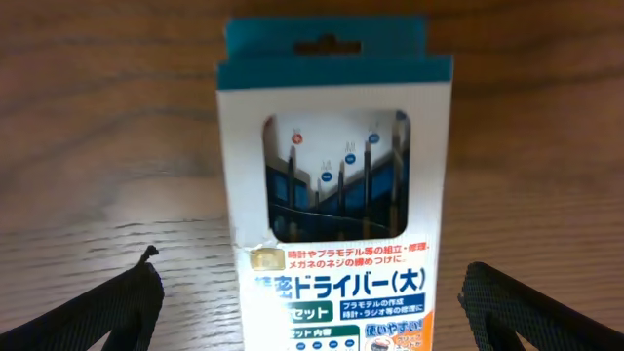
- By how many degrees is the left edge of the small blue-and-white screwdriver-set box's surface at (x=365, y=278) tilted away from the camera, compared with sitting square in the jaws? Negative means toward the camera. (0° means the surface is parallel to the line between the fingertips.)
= -3
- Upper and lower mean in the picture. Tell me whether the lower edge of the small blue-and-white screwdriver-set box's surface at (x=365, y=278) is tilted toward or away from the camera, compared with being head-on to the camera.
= away
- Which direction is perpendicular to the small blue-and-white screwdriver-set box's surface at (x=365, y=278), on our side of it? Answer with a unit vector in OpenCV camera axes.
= x=0.05, y=0.22, z=-0.97
